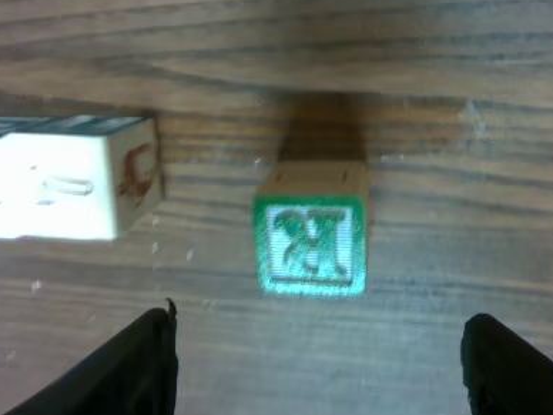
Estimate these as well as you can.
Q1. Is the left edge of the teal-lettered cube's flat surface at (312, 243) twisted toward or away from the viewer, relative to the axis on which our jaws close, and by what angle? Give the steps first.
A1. Normal (right, down, forward): (-0.20, 0.37, -0.91)
Line between the fingertips: (0.99, 0.01, -0.12)
Result: 5° away from the viewer

